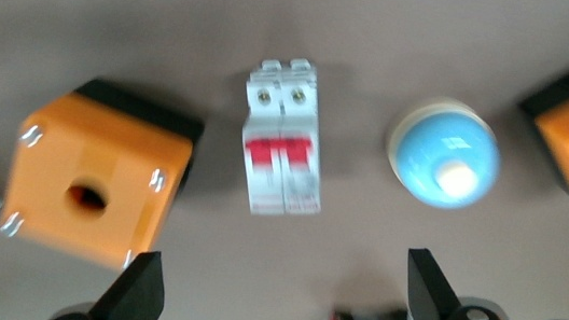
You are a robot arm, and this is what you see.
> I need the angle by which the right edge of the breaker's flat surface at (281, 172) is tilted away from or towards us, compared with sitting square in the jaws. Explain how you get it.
Normal (right, down, forward): (-0.03, 0.57, -0.82)
Line between the fingertips: (1.00, -0.01, -0.06)
Result: Away by 1 degree
